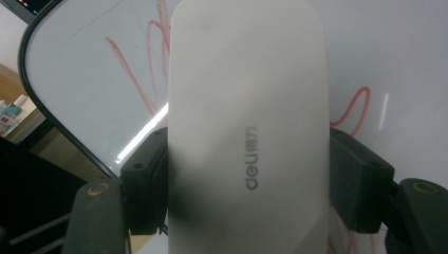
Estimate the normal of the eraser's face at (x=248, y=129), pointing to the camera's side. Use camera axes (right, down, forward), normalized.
(0.02, -0.02, -1.00)

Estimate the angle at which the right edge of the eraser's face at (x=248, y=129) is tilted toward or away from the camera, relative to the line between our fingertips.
away from the camera by 1 degree

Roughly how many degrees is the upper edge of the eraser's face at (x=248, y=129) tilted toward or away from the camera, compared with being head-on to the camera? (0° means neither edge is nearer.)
away from the camera by 1 degree

